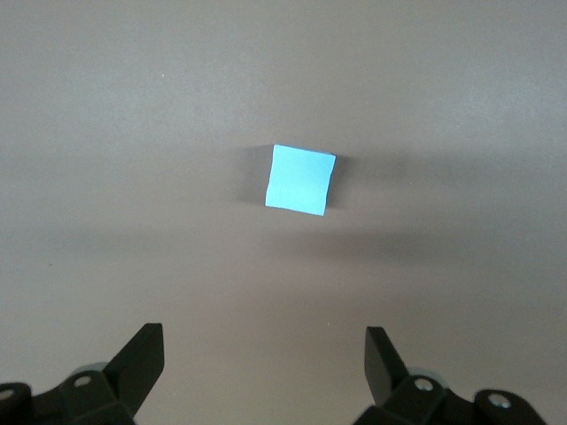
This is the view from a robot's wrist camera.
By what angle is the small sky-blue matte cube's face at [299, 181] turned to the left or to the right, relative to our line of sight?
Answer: Right by 5 degrees.
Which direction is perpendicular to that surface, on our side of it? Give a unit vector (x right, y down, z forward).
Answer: x=0.04, y=0.21, z=-0.98
